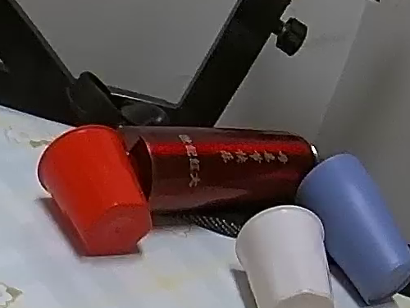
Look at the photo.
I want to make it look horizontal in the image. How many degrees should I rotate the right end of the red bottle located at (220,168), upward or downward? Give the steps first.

Ends: right (317,169); left (122,169)
Result: 0 degrees

